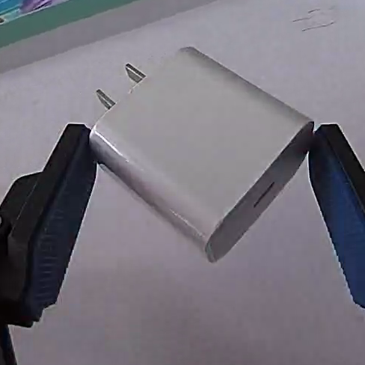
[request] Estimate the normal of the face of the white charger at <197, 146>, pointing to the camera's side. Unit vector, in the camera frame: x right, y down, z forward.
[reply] x=-0.18, y=-0.25, z=-0.95
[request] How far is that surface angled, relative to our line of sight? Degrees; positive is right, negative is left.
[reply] -9
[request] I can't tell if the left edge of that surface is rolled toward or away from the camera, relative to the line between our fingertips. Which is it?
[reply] away
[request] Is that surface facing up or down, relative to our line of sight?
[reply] up
